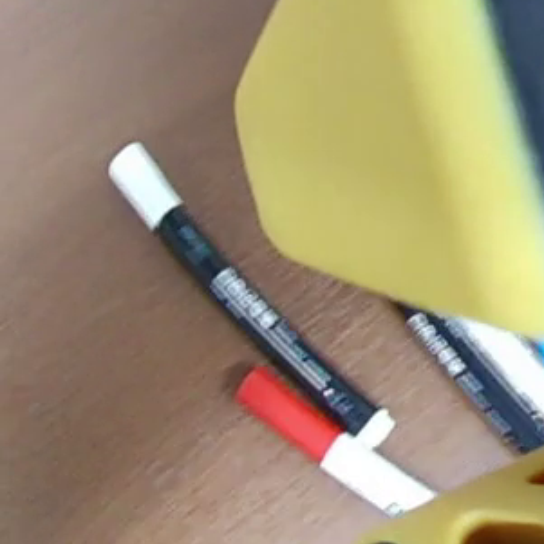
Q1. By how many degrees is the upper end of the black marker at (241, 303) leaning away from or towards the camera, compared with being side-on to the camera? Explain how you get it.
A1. Ends: upper (116, 154); lower (383, 438)
Axis, lower to upper (right, down, forward): x=-0.70, y=-0.68, z=0.22
Result: 14° away

